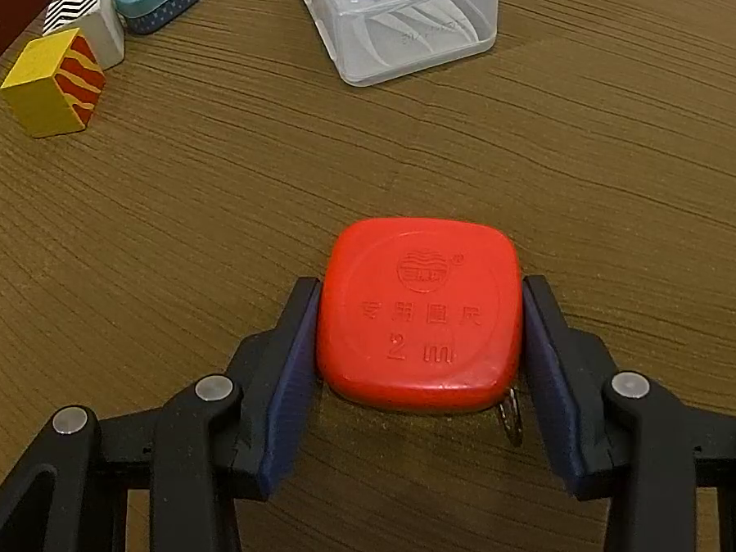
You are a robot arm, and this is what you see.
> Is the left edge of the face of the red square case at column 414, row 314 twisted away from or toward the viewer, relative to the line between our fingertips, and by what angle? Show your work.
Normal (right, down, forward): (-0.12, -0.41, -0.91)
Line between the fingertips: (0.99, 0.01, -0.11)
Result: 2 degrees away from the viewer
